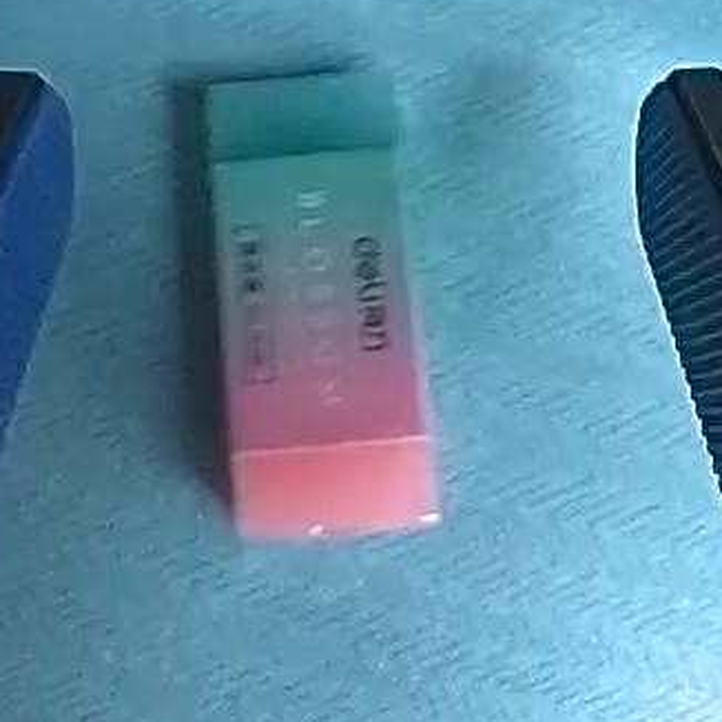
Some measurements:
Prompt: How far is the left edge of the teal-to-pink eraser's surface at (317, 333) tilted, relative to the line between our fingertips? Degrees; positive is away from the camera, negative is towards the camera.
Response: 3

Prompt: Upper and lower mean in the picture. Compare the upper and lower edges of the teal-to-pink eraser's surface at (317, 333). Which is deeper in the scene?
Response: upper

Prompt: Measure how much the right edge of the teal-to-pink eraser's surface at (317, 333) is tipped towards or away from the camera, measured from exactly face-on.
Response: towards by 4°

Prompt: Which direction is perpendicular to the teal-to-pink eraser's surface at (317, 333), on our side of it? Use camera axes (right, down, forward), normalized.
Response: (-0.04, -0.14, -0.99)

